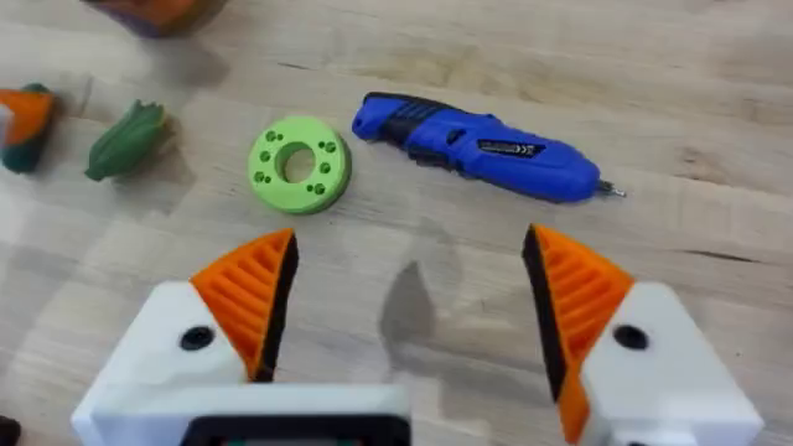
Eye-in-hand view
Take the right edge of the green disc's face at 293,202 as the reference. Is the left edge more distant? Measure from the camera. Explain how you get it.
Normal (right, down, forward): x=-0.15, y=-0.17, z=-0.97
Result: yes
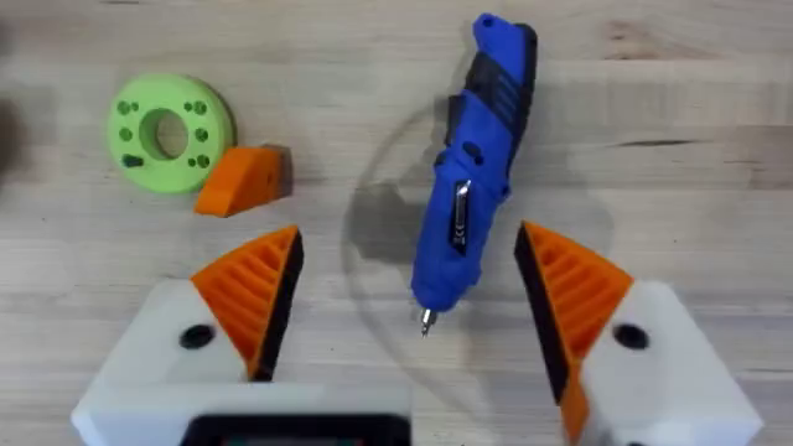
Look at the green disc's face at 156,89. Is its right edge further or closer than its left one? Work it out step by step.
Normal (right, down, forward): x=-0.08, y=0.17, z=-0.98
Result: closer
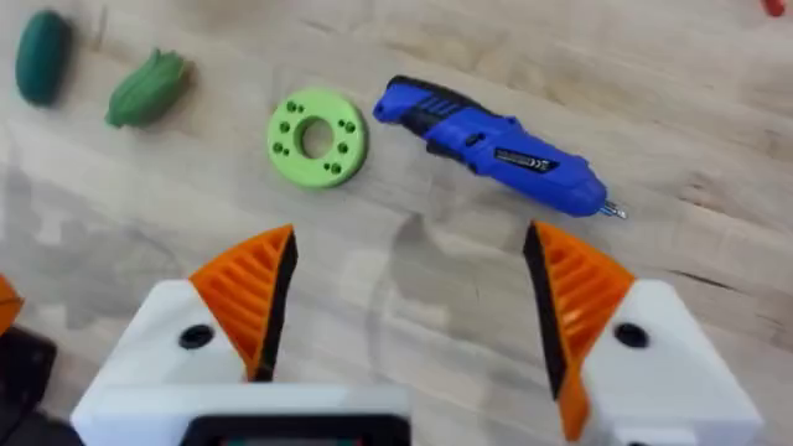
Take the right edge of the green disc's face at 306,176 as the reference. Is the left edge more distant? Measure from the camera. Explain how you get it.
Normal (right, down, forward): x=-0.15, y=0.04, z=-0.99
Result: yes
